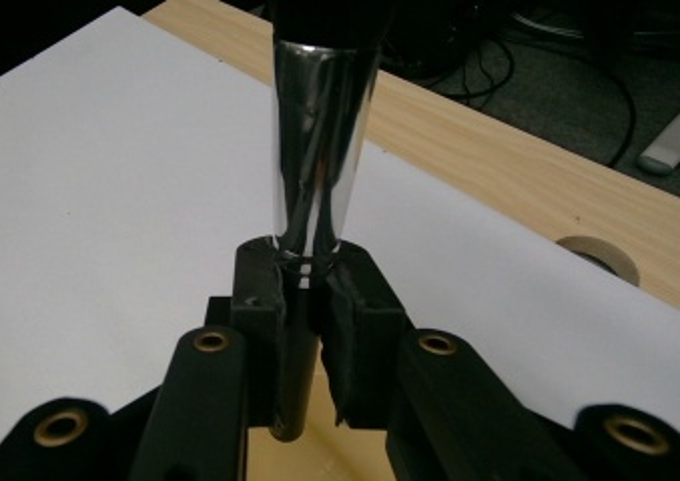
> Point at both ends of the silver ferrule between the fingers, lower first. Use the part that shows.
<303, 275> and <329, 44>
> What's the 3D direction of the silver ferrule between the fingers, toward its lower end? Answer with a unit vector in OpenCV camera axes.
x=-0.13, y=0.77, z=0.63
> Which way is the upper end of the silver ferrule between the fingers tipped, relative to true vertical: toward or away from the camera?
Away from the camera
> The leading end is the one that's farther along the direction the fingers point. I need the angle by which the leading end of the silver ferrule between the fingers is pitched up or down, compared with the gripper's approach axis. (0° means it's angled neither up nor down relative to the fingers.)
Down by 68 degrees
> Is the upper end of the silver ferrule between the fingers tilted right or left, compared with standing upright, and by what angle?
Right by 11 degrees
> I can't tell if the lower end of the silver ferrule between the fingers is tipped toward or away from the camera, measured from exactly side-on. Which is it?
Away from the camera
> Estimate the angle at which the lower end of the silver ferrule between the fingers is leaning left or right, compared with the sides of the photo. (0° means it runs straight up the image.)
Left by 7 degrees
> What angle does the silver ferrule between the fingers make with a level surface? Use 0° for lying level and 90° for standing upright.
71 degrees
